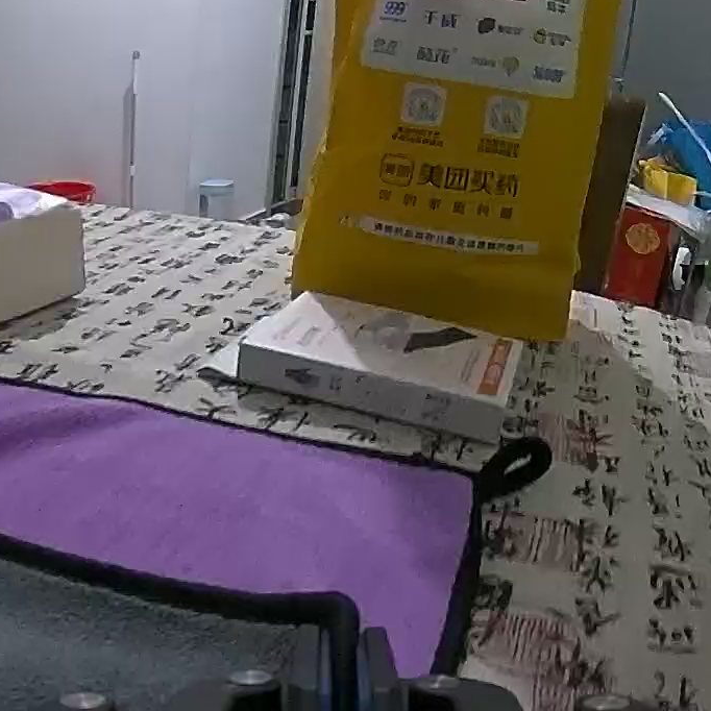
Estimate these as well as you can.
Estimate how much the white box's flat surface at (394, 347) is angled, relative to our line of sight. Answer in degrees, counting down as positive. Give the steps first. Normal (right, down, forward): [0.13, -0.91, -0.39]
Result: -67
